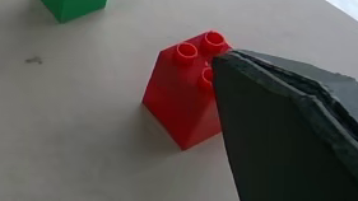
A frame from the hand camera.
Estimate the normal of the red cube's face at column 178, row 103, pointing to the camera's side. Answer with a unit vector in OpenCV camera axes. x=-0.72, y=0.39, z=-0.58
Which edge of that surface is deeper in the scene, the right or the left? Left.
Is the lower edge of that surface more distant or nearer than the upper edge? More distant.
